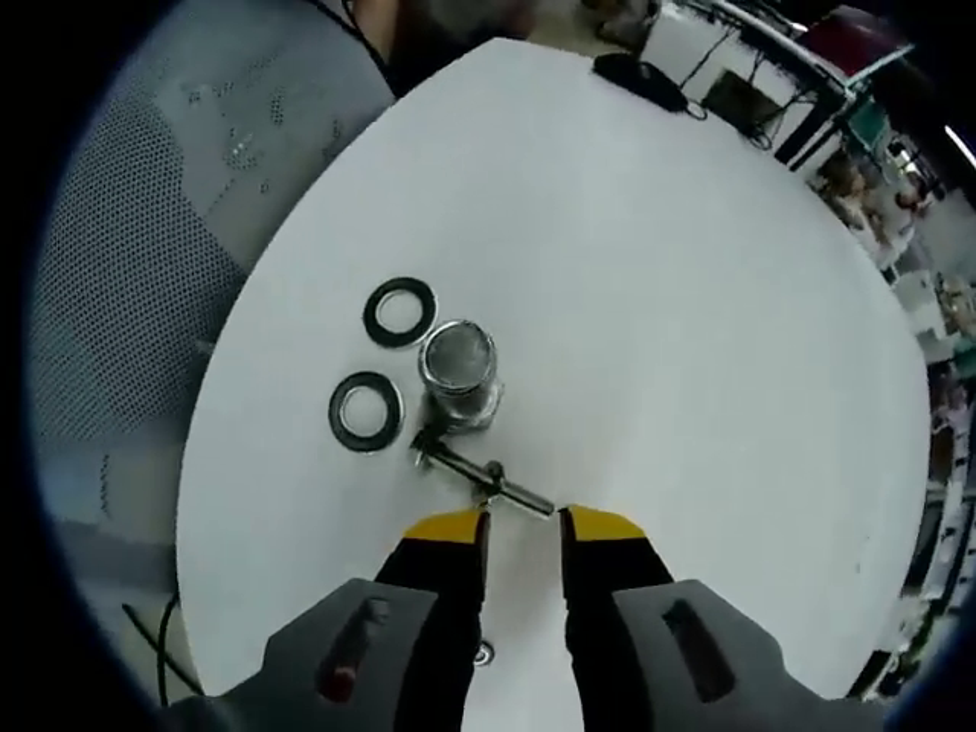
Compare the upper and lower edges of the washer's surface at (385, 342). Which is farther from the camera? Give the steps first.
Normal (right, down, forward): [0.03, -0.25, -0.97]
Result: The upper edge.
